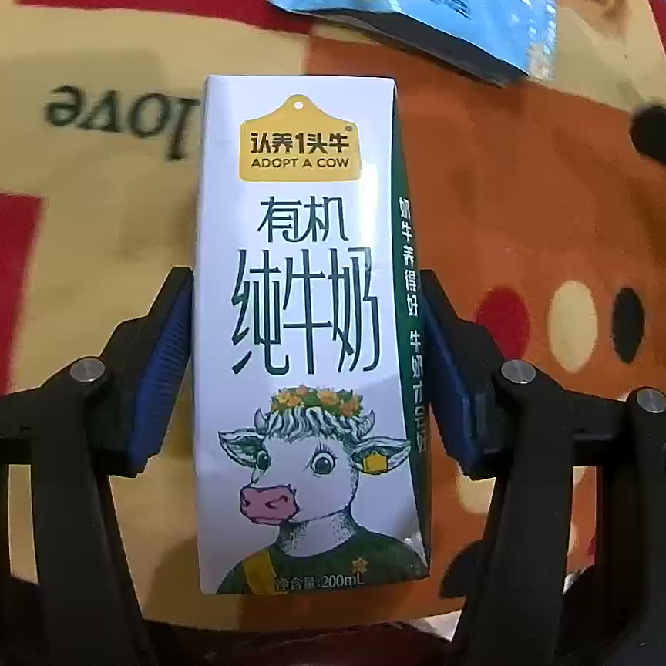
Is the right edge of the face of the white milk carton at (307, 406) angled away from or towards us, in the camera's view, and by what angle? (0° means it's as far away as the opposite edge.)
3° away
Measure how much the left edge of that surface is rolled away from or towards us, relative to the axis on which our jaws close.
2° towards
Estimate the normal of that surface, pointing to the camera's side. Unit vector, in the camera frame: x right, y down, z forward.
x=0.11, y=-0.11, z=-0.99
